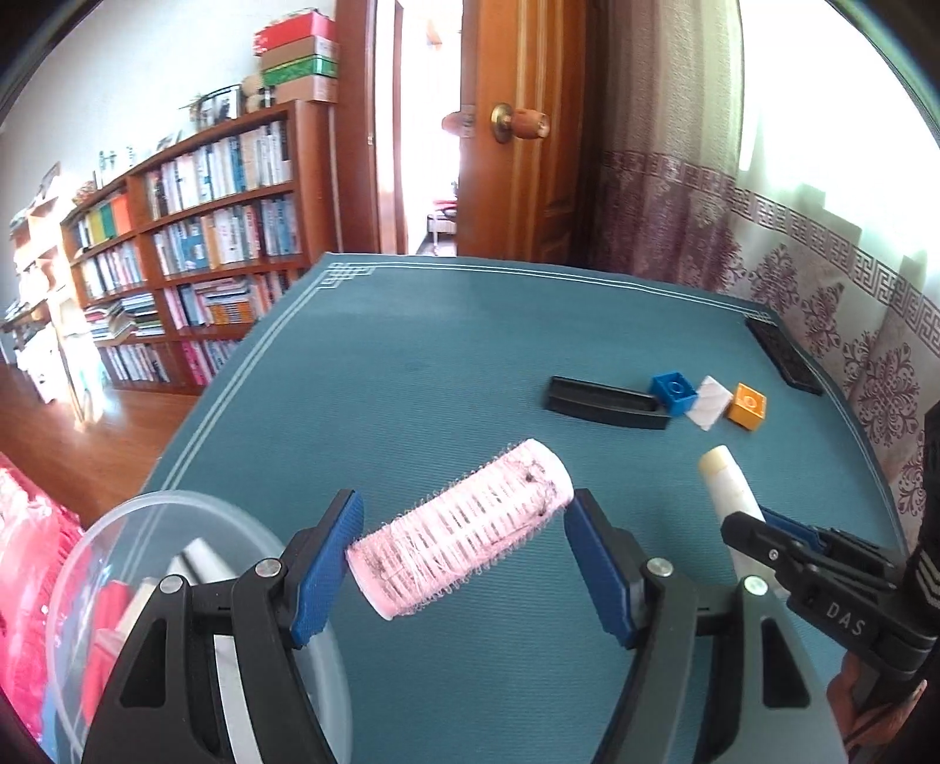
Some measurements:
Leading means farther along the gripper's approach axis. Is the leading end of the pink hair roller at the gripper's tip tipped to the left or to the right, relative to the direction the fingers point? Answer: Right.
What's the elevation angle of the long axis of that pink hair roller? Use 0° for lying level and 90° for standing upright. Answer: 7 degrees.
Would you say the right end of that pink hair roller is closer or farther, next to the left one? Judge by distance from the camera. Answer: Farther.
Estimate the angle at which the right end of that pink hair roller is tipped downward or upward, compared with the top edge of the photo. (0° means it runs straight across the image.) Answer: Up by 34 degrees.
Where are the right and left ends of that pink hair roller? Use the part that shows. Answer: (560, 460) and (363, 593)
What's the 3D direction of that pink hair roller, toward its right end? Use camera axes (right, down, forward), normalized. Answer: [0.80, -0.45, 0.39]
